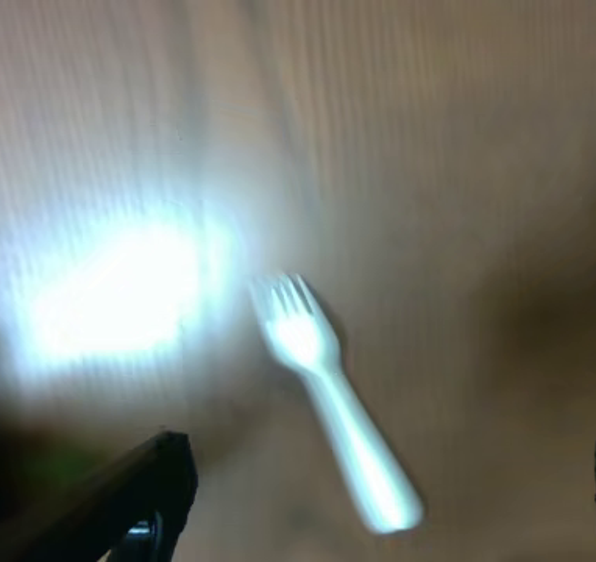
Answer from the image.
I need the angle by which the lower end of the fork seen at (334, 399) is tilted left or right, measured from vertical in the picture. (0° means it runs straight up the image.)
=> Right by 27 deg
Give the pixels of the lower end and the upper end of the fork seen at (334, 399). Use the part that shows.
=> (402, 533) and (271, 274)
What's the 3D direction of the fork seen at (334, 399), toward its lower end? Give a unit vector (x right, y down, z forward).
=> (0.44, 0.90, 0.06)
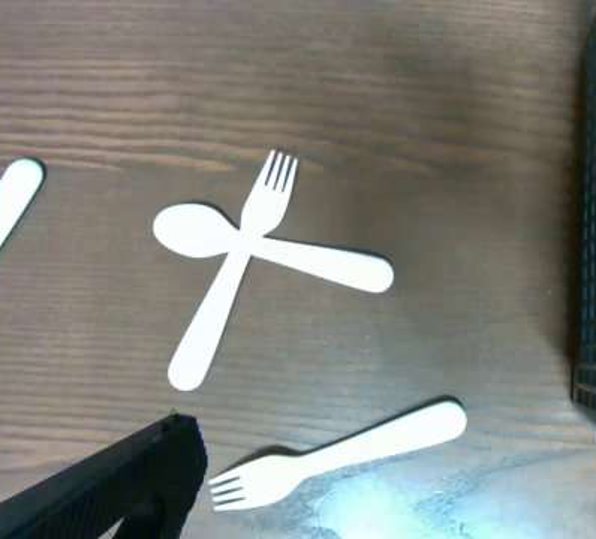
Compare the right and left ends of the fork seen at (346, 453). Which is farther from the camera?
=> The left end
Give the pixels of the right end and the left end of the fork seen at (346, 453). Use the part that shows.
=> (465, 413) and (211, 498)
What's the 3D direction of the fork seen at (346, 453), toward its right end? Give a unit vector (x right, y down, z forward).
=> (0.94, -0.30, -0.17)
